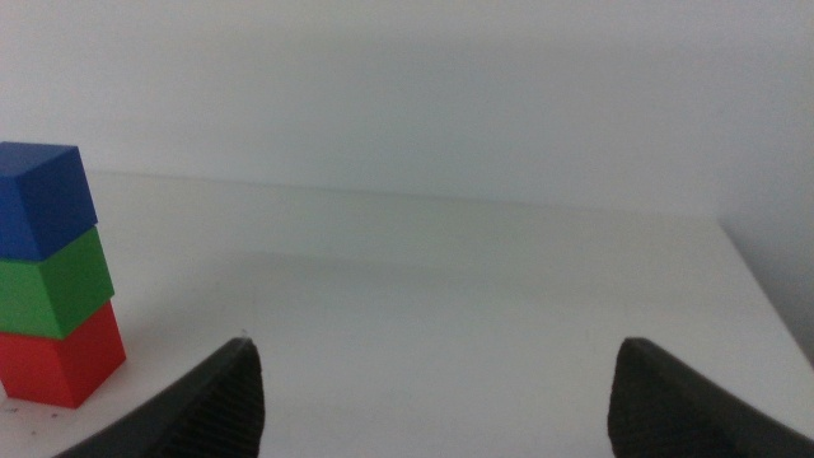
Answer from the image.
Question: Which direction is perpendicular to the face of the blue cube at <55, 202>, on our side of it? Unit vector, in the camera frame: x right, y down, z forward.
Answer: (0.96, 0.14, -0.24)

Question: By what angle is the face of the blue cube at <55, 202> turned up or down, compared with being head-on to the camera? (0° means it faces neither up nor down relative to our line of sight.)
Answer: 9° down.

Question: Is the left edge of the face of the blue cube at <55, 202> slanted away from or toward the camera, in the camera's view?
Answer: Toward.

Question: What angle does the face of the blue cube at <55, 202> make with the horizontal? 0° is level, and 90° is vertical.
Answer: 88°.

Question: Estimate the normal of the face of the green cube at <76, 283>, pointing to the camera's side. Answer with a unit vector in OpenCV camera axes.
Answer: (0.96, 0.12, -0.24)

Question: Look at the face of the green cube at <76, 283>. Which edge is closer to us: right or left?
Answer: Left.

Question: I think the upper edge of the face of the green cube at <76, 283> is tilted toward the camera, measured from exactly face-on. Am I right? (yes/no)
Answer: Yes.

